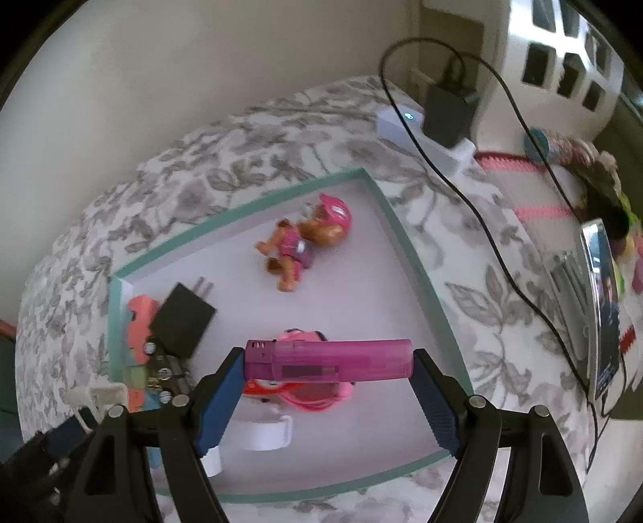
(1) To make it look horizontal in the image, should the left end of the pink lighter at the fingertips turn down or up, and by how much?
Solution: 0°
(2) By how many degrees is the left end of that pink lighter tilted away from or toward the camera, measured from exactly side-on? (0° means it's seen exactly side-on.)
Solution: away by 1°
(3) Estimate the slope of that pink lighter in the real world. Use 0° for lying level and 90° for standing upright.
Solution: 6°
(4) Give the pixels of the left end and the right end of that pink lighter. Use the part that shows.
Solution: (244, 359) and (412, 359)
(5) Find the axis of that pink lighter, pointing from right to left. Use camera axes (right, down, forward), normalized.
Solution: [-1.00, 0.01, 0.04]
